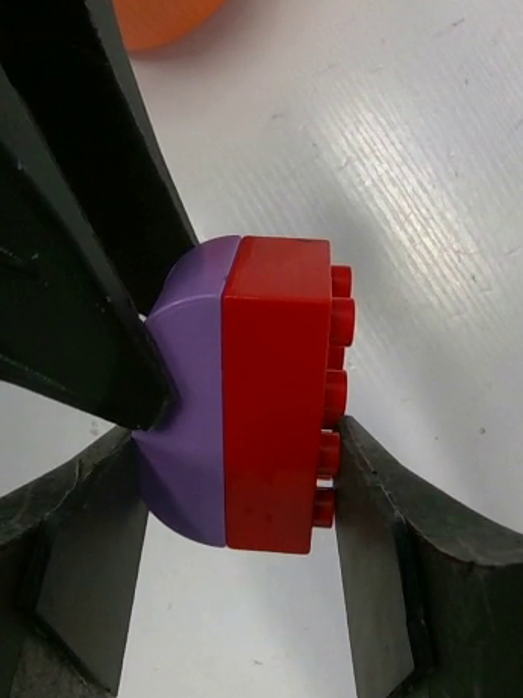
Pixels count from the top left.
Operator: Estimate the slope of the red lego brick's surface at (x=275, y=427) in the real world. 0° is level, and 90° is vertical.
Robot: 32 degrees.
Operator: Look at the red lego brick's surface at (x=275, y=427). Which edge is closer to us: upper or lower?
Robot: The upper edge.
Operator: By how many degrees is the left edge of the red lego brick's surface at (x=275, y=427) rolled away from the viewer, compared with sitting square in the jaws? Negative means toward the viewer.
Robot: 3
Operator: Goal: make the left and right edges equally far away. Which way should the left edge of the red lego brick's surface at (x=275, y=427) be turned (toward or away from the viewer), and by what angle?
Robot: Turn it 3 degrees toward the viewer.
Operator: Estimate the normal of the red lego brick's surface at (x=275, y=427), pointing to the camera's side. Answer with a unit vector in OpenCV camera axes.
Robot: x=-0.06, y=0.47, z=-0.88
